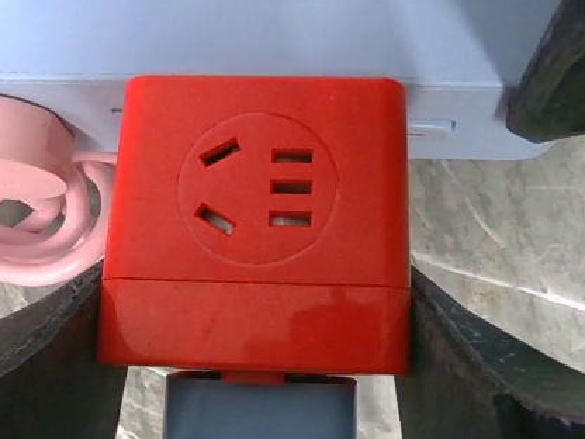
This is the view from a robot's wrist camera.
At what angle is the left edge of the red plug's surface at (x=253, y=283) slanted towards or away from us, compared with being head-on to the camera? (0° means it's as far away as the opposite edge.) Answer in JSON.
{"direction": "away", "degrees": 6}
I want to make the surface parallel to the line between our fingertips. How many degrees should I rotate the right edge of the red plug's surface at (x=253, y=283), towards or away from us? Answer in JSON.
{"turn": "away", "degrees": 2}
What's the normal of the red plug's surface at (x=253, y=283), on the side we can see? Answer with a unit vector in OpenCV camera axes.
[-0.03, -0.24, -0.97]
